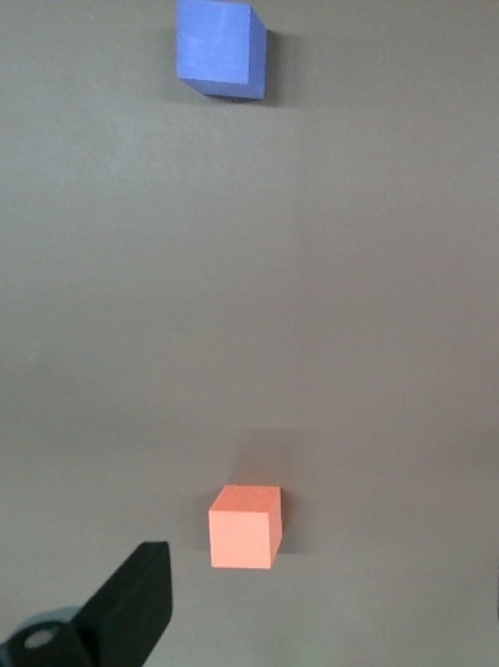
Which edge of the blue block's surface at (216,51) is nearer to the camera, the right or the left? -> Right.
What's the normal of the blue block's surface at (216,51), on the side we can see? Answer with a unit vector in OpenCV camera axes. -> x=-0.28, y=0.19, z=-0.94
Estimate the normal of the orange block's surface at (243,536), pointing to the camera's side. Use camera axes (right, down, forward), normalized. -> x=-0.26, y=0.16, z=-0.95
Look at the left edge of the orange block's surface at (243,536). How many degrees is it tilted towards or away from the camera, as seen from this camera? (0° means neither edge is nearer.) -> 17° away.
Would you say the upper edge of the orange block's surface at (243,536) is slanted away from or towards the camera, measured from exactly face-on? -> Towards.
